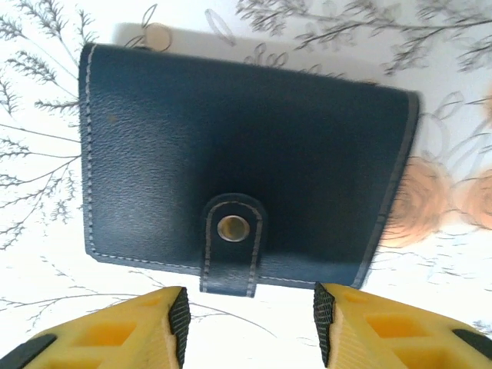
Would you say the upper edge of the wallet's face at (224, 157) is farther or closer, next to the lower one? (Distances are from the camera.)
Closer

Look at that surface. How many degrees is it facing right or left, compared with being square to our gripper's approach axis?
Left by 1 degree

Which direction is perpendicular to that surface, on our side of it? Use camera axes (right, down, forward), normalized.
x=-0.02, y=0.33, z=-0.94

